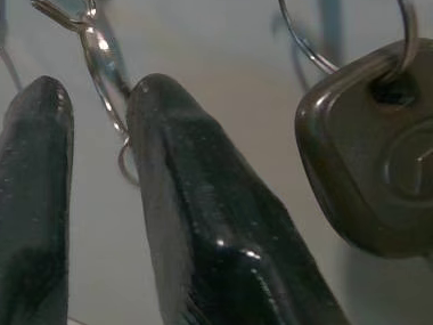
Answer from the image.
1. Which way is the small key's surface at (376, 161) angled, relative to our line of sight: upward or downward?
downward
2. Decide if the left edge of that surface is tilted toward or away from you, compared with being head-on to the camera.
toward me
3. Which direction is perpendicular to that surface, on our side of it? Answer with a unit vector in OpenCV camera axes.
(0.31, 0.23, -0.92)
